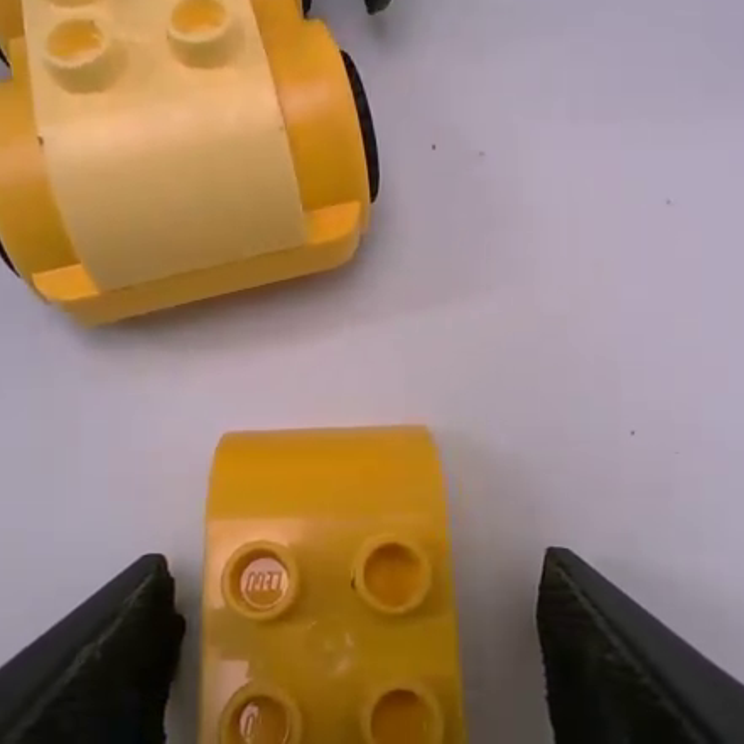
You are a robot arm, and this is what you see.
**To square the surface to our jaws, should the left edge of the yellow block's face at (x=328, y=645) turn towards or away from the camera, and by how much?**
0 deg

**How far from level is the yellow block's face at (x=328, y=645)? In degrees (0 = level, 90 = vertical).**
3 deg

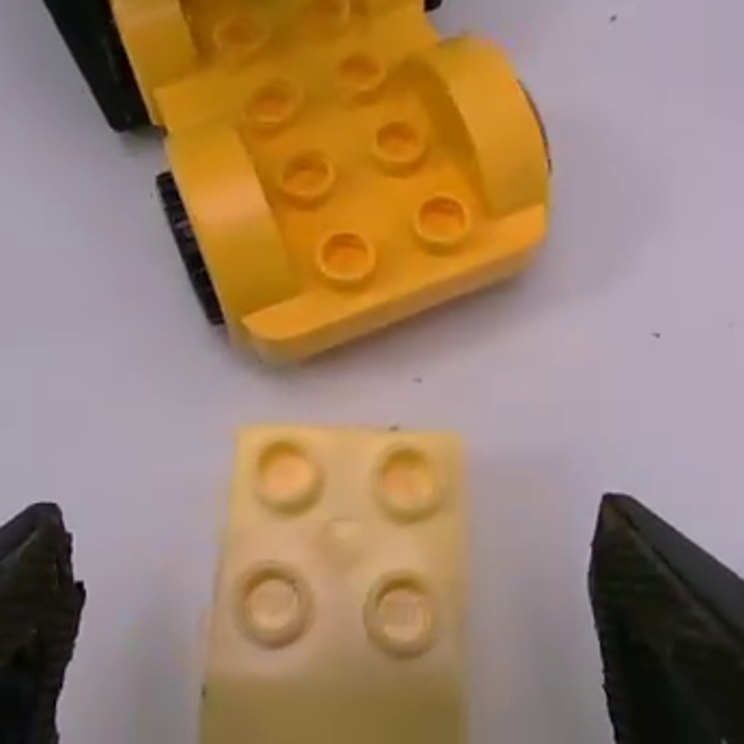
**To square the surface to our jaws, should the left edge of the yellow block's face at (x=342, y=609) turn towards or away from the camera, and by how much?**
turn it away from the camera by 1 deg

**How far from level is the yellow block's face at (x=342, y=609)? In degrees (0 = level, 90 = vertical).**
3 deg

